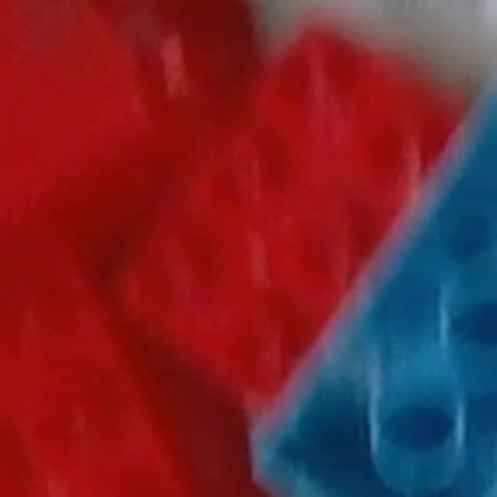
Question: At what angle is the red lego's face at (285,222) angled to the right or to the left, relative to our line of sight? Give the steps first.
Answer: Normal (right, down, forward): (-0.59, -0.04, -0.81)
Result: 35 degrees to the left.

